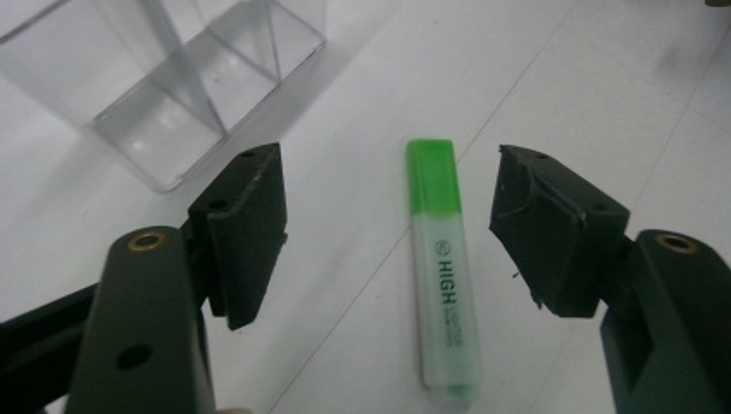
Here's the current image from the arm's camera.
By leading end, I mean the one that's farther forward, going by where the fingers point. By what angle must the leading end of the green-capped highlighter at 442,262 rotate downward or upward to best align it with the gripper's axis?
Turn it downward by 55 deg.

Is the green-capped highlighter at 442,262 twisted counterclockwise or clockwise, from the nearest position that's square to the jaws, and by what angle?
Counterclockwise by 3 deg.

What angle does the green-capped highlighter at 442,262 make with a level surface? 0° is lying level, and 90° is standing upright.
0 deg.

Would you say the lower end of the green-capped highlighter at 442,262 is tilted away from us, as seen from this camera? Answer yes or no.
No.

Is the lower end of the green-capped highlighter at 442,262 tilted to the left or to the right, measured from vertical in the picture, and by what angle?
To the right by 6 deg.

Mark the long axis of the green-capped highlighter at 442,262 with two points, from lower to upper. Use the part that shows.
456,401 and 429,138

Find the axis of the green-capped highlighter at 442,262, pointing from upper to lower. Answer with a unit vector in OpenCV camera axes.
x=0.04, y=0.95, z=-0.30

